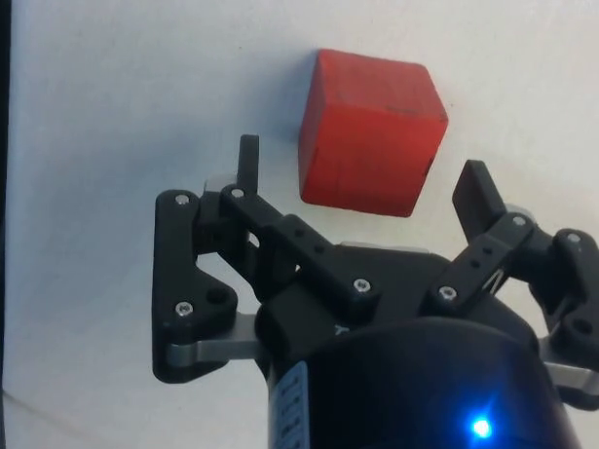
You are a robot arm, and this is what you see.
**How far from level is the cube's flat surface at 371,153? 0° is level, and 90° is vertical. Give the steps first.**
Normal (right, down, forward): [0.02, 0.62, -0.79]
Up: [0.01, 0.62, -0.79]
Result: 0°

